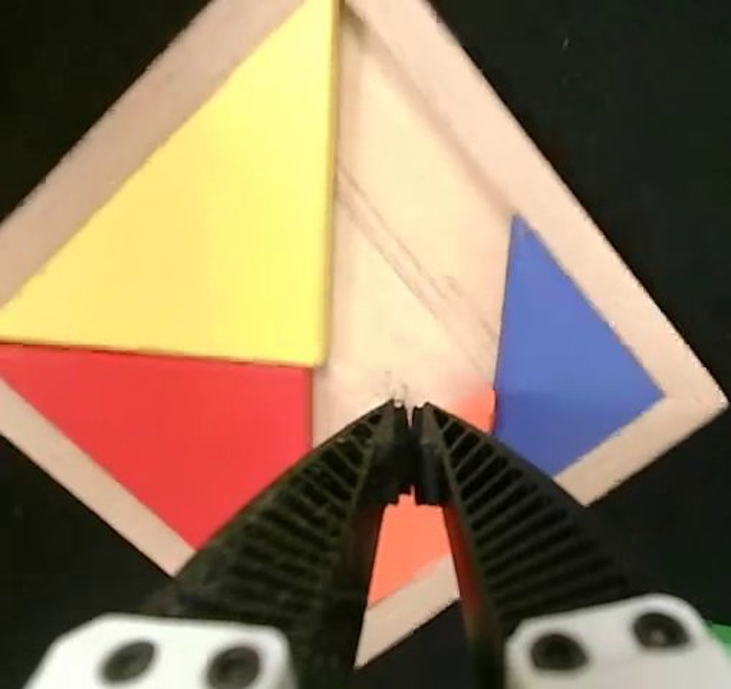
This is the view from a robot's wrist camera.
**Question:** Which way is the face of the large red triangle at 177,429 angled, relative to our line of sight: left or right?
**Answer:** Left.

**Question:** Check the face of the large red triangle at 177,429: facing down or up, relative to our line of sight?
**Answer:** Down.

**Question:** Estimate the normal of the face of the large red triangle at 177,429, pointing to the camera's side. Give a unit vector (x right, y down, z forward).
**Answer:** (-0.15, 0.33, -0.93)

